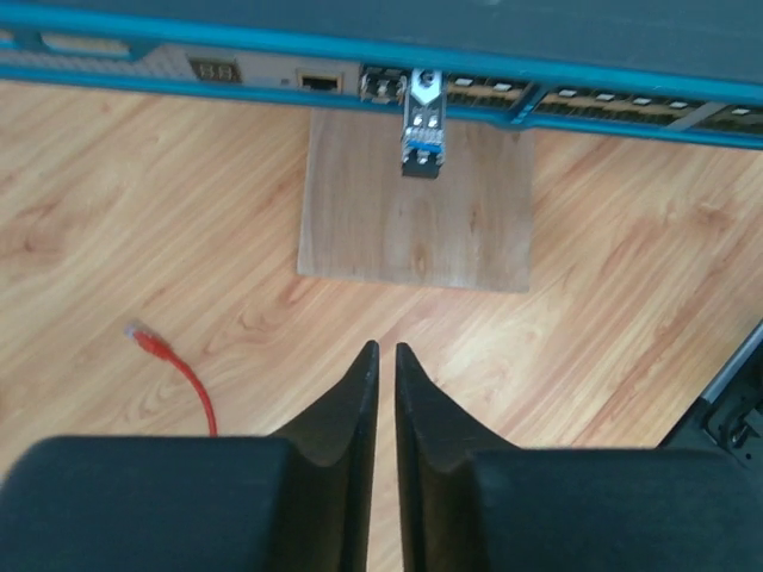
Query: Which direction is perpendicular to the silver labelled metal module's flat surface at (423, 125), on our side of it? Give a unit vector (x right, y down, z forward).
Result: [-0.08, -0.04, -1.00]
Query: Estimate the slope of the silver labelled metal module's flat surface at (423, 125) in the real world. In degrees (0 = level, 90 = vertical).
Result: 12°
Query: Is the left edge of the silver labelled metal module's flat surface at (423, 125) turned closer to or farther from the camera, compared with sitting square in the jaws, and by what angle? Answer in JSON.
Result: {"direction": "farther", "degrees": 4}
